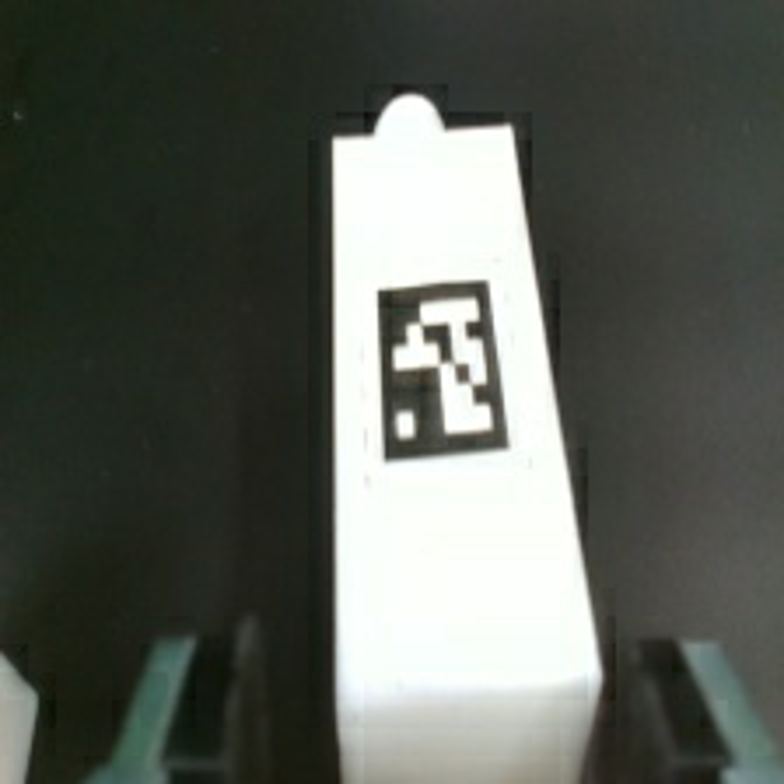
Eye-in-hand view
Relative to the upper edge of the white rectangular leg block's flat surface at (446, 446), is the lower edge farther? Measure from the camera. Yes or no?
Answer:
No.
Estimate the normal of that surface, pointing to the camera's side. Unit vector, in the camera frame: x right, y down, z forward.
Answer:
[-0.01, -0.60, -0.80]
